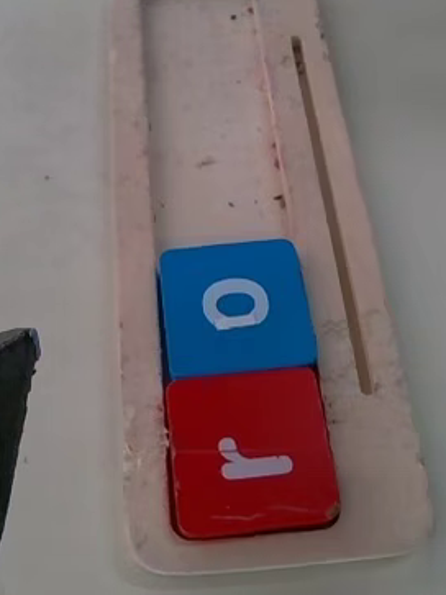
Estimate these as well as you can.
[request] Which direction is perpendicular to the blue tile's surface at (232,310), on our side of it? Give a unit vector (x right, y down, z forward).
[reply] (0.01, -0.46, -0.89)
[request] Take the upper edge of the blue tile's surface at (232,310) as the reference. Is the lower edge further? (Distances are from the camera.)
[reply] Nope
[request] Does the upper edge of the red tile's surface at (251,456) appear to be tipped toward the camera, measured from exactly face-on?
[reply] Nope
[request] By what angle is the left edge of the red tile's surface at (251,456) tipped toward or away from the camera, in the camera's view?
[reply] 5 deg toward
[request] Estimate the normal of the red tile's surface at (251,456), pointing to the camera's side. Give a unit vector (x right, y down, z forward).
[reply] (0.04, -0.41, -0.91)
